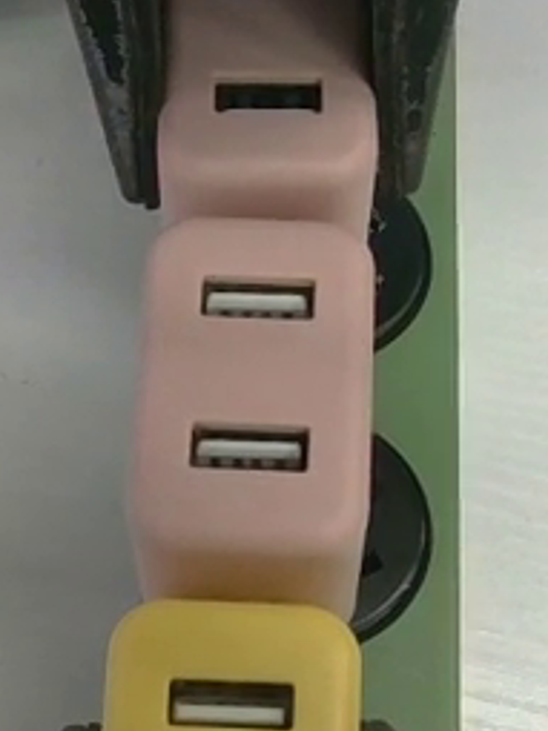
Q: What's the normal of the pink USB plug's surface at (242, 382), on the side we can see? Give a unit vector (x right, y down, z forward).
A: [0.00, -0.46, -0.89]
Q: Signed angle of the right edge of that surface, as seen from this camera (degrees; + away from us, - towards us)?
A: -1
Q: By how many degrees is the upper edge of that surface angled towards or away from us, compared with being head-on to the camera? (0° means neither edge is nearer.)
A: Away from us by 27 degrees.
